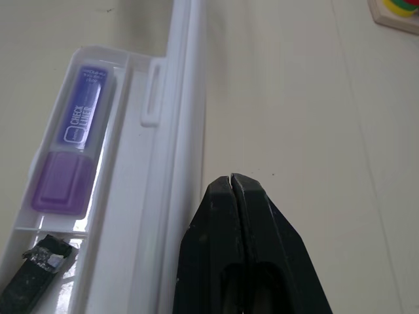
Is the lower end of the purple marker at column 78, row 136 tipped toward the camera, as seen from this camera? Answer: yes
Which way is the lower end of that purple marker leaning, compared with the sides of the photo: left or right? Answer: left
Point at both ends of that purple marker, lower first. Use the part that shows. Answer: column 58, row 214 and column 99, row 61
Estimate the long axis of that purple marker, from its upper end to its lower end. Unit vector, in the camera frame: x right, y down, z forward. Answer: x=-0.04, y=0.92, z=-0.39
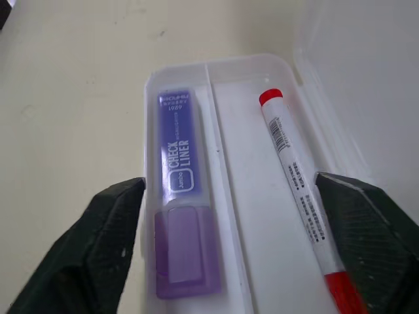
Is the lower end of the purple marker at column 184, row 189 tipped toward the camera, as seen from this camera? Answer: yes
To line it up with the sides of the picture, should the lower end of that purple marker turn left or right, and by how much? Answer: turn it left by 3°
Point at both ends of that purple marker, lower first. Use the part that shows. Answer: column 190, row 296 and column 178, row 90
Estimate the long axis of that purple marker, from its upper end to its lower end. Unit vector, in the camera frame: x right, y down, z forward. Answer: x=0.10, y=0.87, z=-0.48
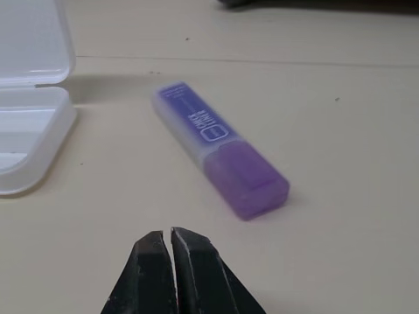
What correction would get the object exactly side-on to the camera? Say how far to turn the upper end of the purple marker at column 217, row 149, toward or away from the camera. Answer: turn it toward the camera by 45°
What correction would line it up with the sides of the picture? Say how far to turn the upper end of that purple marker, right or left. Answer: turn it right by 40°
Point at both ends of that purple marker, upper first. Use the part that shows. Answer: column 163, row 85 and column 270, row 214
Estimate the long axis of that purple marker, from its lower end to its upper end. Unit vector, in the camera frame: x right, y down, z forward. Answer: x=-0.46, y=-0.59, z=0.67
